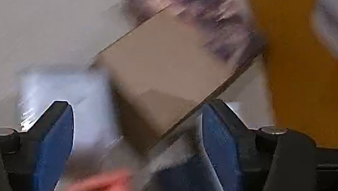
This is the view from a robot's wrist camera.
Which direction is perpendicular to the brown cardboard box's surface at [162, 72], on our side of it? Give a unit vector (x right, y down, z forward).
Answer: (0.30, -0.33, -0.90)
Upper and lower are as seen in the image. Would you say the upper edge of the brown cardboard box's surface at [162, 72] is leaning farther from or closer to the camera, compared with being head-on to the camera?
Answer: Farther from the camera.
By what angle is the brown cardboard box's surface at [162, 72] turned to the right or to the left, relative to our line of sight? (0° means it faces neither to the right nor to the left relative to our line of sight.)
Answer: 18° to the right.
